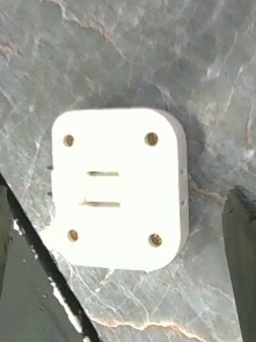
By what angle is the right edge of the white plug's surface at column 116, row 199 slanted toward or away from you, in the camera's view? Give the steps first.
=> Normal (right, down, forward): (-0.35, 0.12, -0.93)
Result: toward by 22°
